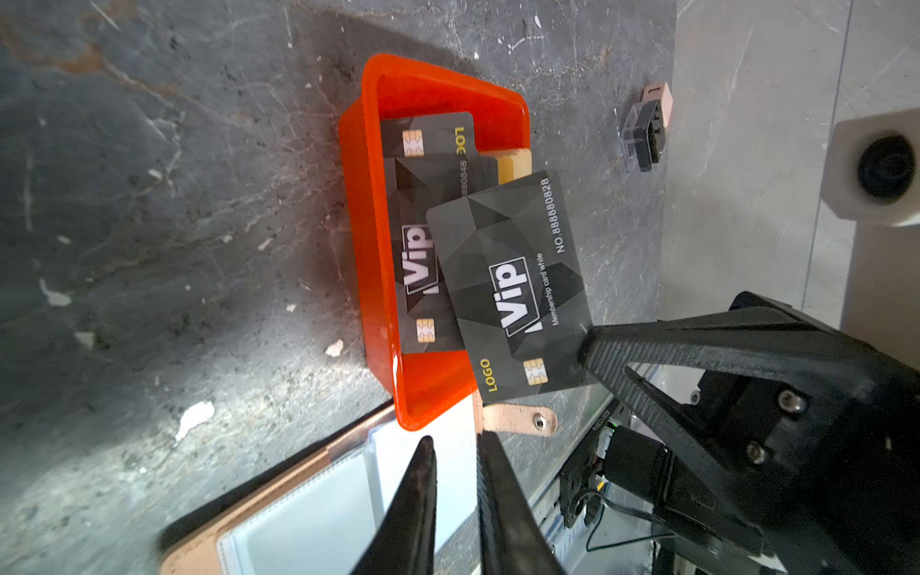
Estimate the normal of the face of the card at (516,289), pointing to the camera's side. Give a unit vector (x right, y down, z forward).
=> x=-0.07, y=0.24, z=-0.97
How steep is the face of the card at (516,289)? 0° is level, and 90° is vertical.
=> 49 degrees
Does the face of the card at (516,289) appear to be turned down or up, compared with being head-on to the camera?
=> Down
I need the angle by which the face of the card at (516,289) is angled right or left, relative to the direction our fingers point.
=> 5 degrees left
